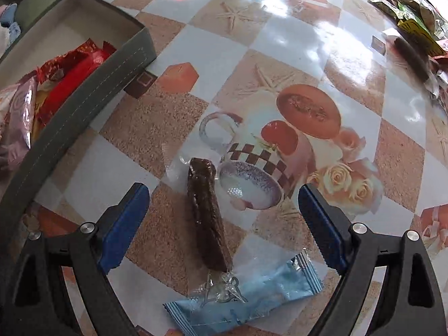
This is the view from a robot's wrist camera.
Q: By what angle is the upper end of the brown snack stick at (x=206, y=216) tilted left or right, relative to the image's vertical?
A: 10 degrees left
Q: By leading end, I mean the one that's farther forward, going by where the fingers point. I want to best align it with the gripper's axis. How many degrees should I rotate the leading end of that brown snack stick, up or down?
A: turn it 56 degrees down
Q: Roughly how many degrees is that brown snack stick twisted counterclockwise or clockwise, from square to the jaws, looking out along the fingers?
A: 12 degrees counterclockwise
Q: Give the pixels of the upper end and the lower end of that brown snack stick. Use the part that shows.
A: (x=197, y=157) and (x=217, y=273)
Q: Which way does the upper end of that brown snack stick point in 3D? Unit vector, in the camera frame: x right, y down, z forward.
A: [-0.17, -0.97, 0.14]
